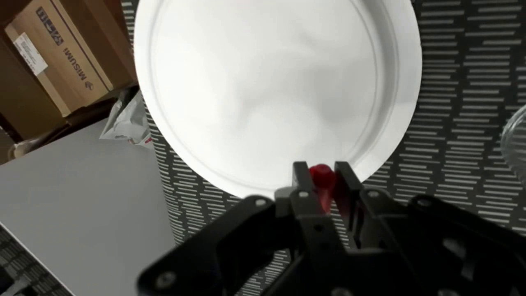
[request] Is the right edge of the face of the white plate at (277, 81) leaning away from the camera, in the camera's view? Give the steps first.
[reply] Normal (right, down, forward): [-0.30, 0.43, -0.85]
Result: Nope.
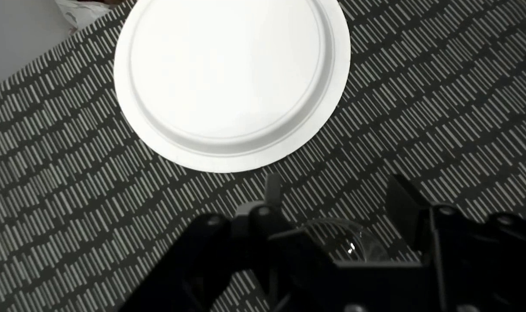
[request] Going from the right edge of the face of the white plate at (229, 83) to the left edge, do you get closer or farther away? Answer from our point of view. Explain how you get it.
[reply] Normal (right, down, forward): [-0.14, -0.17, -0.97]
Result: Farther away.
